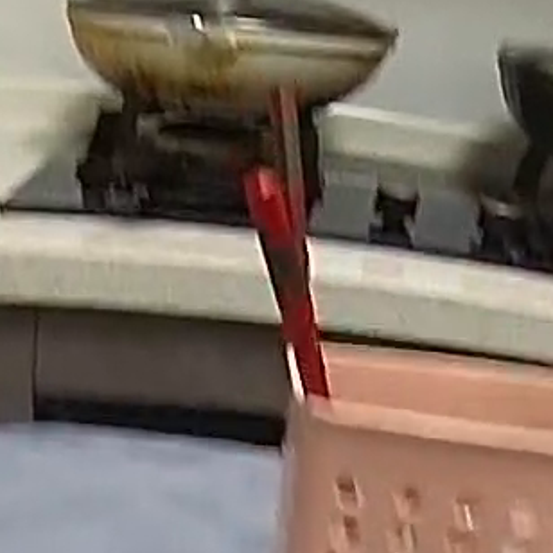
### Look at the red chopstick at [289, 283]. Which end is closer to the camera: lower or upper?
the upper end

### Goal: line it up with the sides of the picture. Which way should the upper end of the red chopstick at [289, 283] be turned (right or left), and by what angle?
turn it 14° right

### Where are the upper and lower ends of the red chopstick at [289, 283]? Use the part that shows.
[260, 166] and [318, 401]

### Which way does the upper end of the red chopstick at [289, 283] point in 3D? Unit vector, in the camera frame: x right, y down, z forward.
(-0.21, -0.83, -0.51)

